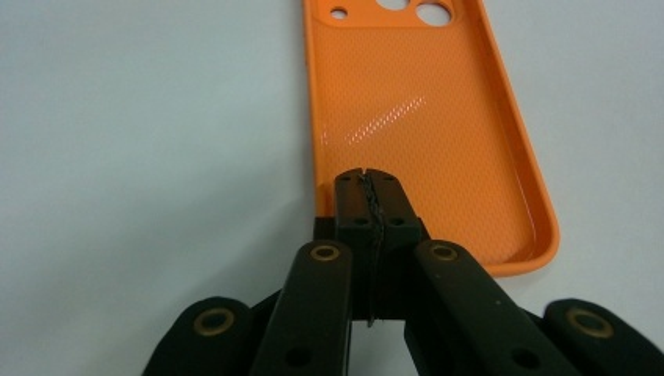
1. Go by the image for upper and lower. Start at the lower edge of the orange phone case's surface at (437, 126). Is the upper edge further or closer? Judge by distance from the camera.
further
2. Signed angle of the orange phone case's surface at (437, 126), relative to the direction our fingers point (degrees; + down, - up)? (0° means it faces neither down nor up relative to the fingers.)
-41
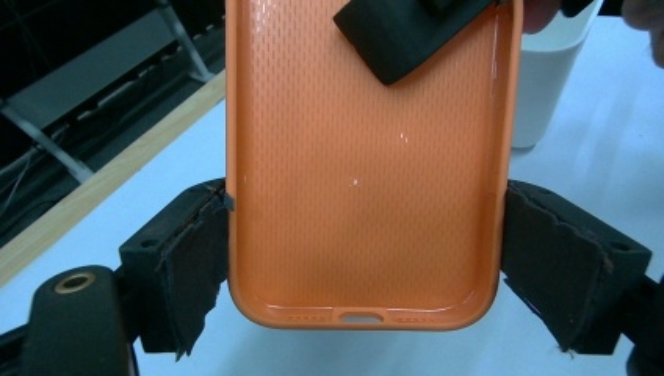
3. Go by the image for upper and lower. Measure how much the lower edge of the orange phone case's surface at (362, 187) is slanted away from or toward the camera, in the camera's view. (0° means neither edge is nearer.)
6° away
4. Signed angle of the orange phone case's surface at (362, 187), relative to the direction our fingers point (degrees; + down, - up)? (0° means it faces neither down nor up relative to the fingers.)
-12
